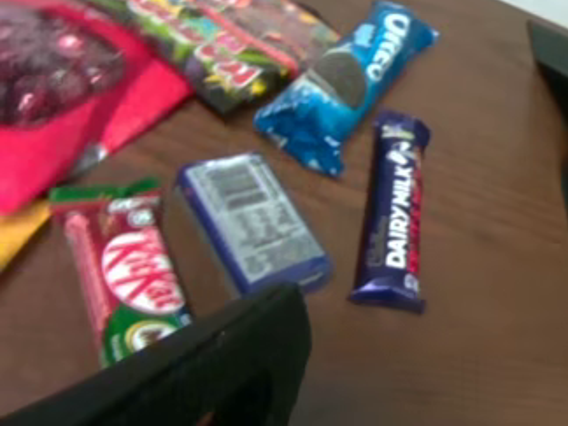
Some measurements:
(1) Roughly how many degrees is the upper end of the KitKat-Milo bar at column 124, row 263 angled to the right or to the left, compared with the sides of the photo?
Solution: 17 deg left.
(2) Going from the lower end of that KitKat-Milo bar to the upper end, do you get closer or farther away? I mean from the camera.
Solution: Farther away.
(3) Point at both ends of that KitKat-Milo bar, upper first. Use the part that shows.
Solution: column 99, row 179 and column 150, row 348
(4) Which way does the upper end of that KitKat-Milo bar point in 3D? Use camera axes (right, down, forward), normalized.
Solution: (-0.36, -0.75, 0.56)
